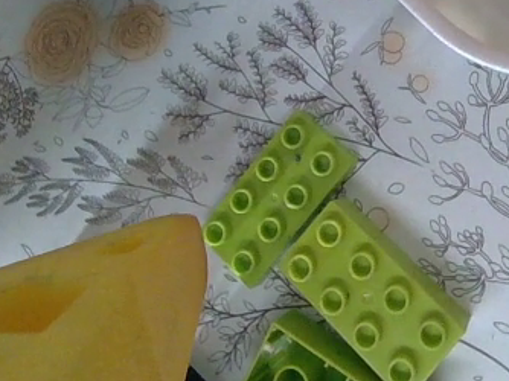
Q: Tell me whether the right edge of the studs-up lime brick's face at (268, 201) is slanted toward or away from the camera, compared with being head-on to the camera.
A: toward
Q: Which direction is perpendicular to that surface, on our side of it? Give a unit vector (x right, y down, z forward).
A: [-0.41, 0.03, -0.91]
